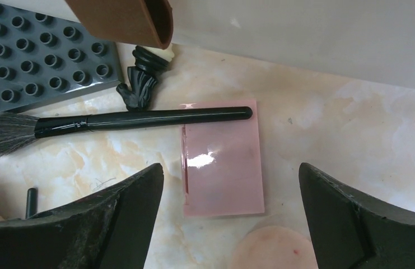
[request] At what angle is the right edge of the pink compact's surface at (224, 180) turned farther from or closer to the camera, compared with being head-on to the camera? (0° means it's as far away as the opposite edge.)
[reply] 0°
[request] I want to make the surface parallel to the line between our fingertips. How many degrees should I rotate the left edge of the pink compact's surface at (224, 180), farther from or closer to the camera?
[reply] turn it 3° farther from the camera
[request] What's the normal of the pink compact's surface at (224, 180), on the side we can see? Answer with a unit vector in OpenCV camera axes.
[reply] (-0.06, -0.16, -0.98)
